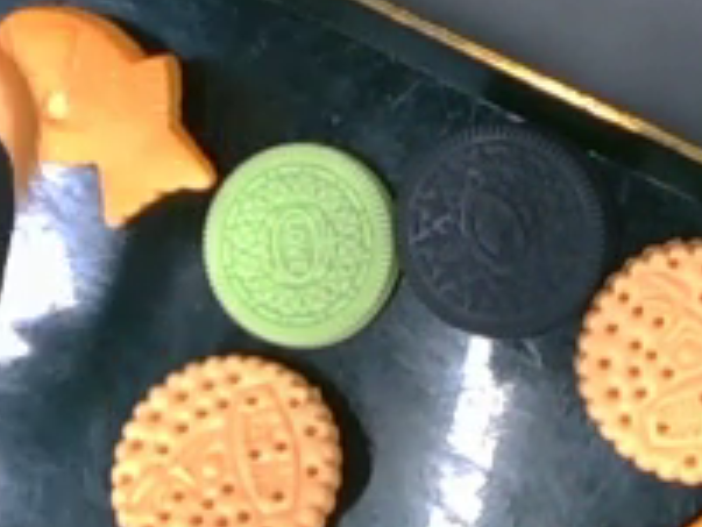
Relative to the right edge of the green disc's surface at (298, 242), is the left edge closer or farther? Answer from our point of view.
farther
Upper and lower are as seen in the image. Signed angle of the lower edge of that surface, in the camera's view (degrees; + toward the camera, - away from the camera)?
-1
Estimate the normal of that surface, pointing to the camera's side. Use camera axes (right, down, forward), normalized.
x=-0.31, y=0.03, z=-0.95
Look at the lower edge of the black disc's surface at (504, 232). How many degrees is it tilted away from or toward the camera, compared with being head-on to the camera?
2° away
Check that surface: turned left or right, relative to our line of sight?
left
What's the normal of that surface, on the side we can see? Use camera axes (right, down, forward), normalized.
x=-0.30, y=0.05, z=-0.95
